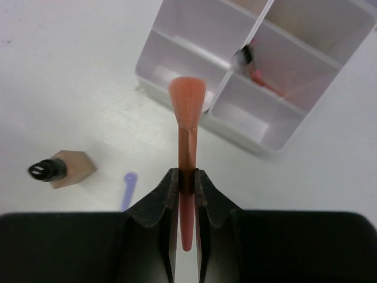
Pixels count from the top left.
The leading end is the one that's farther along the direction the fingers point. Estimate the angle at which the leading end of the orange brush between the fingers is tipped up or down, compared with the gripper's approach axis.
54° up.

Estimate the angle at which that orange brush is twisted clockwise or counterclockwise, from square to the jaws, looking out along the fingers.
1° clockwise.

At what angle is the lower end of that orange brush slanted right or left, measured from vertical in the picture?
0°.

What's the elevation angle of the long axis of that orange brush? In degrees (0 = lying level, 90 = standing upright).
17°.

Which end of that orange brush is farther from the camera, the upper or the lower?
Lower.

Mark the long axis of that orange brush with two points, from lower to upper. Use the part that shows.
(186,250) and (188,76)

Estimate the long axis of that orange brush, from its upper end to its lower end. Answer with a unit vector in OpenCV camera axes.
[-0.01, 0.97, 0.23]

